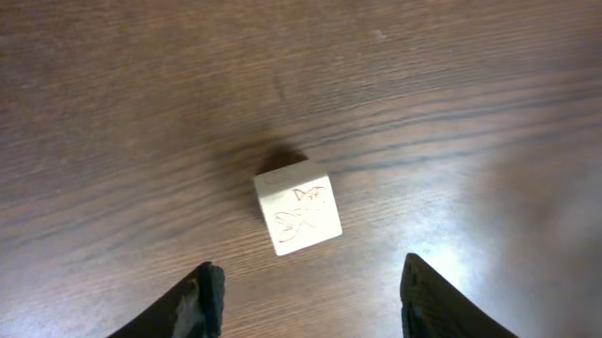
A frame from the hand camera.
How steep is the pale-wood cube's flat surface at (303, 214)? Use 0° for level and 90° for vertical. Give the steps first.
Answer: Normal (right, down, forward): x=0.17, y=0.26, z=-0.95
Up: x=0.20, y=0.23, z=-0.95
Result: 2°.
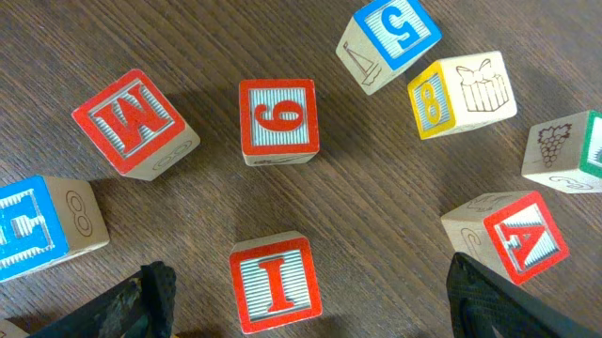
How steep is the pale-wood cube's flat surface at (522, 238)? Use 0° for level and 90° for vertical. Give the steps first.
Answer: Normal (right, down, forward): x=0.11, y=-0.12, z=-0.99
Up: x=0.13, y=-0.13, z=-0.98
Result: 1°.
